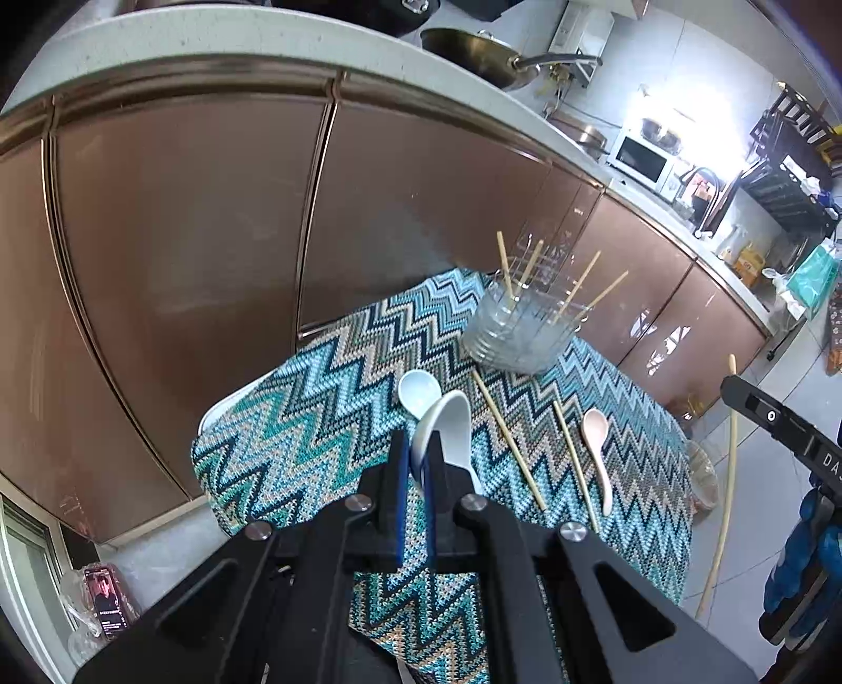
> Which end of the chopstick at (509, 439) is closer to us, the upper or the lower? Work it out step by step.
Ends: upper (472, 368); lower (544, 510)
Axis, lower to upper (right, down, forward): [-0.31, -0.70, 0.65]
Result: Lower
